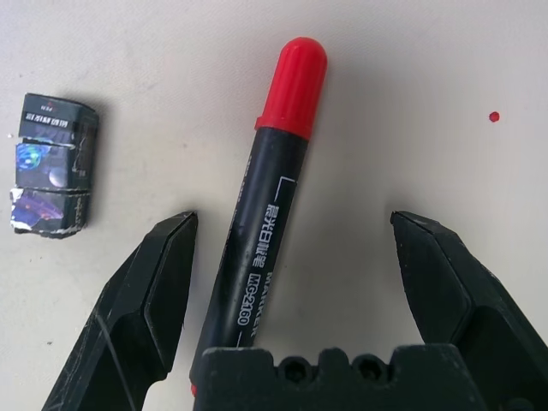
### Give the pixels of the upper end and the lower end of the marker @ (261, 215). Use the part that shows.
(310, 38) and (210, 397)

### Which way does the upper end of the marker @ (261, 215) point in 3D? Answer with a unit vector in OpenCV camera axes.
(0.27, -0.96, -0.01)

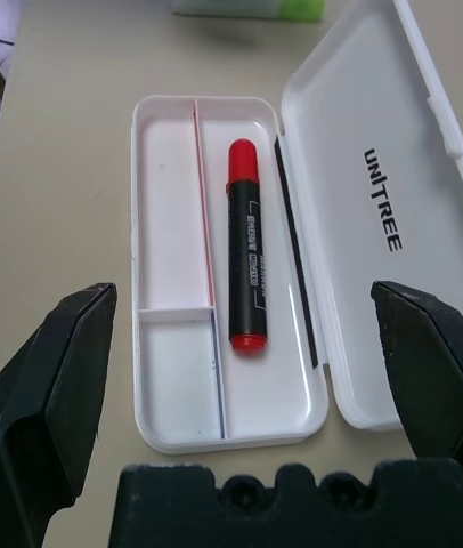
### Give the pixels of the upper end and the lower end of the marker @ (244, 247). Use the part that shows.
(241, 139) and (247, 353)

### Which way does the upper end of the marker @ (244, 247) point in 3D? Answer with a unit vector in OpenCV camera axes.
(-0.01, -0.90, 0.44)

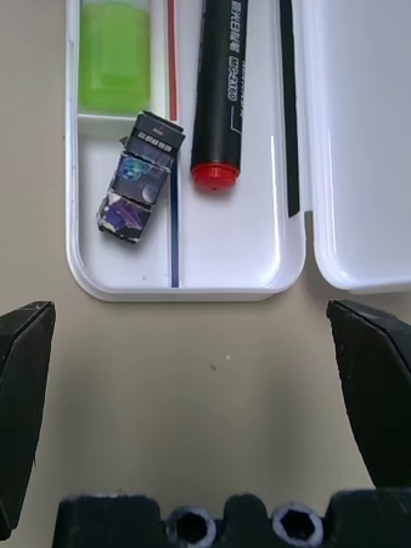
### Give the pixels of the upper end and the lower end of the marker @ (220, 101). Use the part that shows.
(228, 0) and (212, 189)

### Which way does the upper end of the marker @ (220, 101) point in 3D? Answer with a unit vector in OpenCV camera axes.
(0.08, -0.99, 0.13)

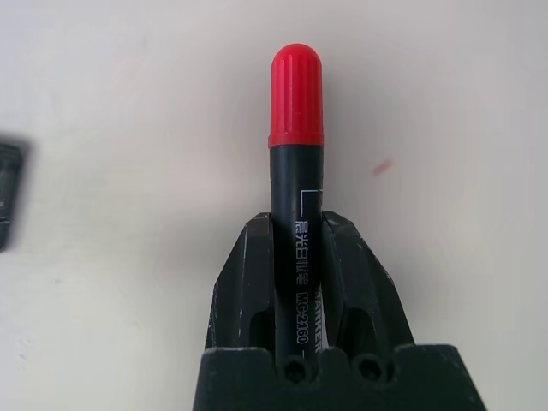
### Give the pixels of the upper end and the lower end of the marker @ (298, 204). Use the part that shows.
(295, 44) and (300, 364)

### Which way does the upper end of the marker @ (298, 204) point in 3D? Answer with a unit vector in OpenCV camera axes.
(-0.01, -1.00, 0.02)

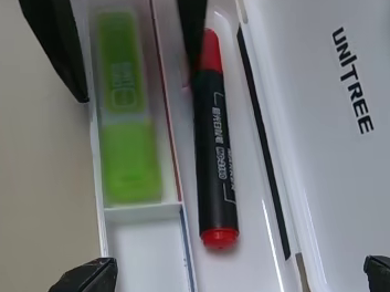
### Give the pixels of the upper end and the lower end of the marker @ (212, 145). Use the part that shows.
(206, 29) and (219, 249)

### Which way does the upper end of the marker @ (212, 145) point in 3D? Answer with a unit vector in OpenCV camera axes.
(-0.03, -0.85, 0.53)

